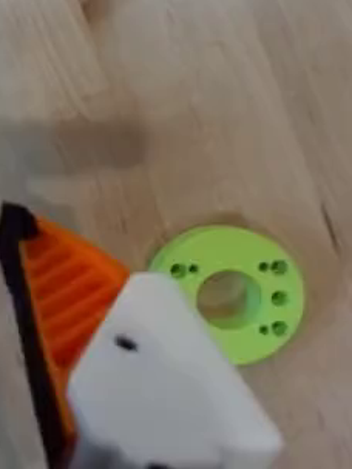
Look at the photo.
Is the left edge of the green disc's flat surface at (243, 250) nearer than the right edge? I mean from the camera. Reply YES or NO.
YES
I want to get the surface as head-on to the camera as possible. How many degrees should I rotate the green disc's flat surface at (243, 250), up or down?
turn it 12° up
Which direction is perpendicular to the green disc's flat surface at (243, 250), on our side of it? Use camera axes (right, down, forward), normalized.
x=0.33, y=0.17, z=-0.93
